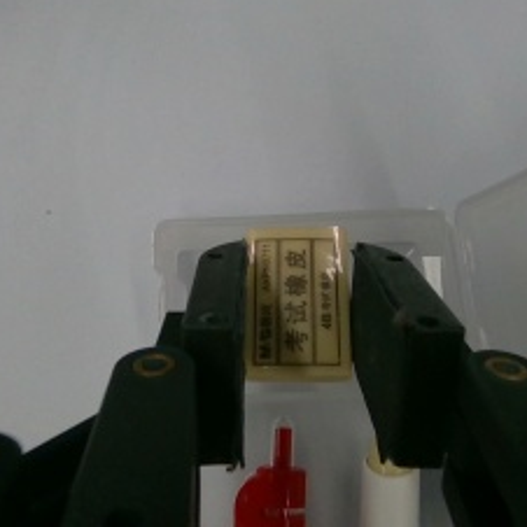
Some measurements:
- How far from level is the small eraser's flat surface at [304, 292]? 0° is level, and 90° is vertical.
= 5°
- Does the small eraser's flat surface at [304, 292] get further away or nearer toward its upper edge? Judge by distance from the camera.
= further away
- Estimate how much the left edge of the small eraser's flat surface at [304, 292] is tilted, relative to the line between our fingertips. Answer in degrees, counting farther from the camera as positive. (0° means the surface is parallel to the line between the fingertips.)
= 6
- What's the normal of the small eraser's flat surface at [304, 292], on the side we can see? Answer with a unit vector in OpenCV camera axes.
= (-0.07, -0.22, -0.97)
